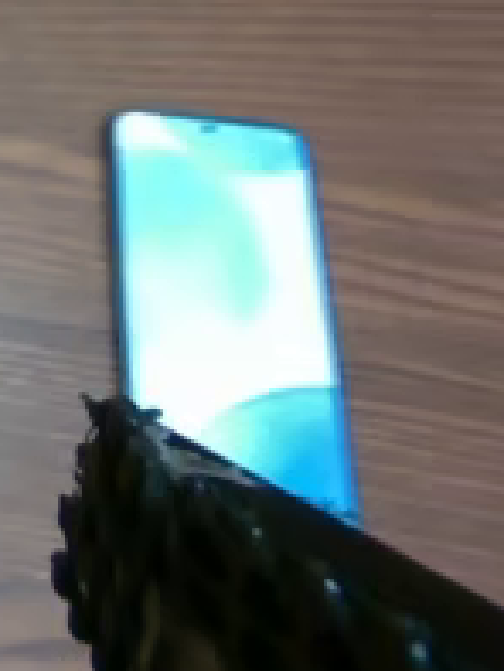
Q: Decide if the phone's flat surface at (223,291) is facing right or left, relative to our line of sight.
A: right
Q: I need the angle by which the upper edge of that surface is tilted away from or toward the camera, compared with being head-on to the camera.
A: 16° away from the camera
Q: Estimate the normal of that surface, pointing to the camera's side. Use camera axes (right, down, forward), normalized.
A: (0.44, -0.21, -0.87)
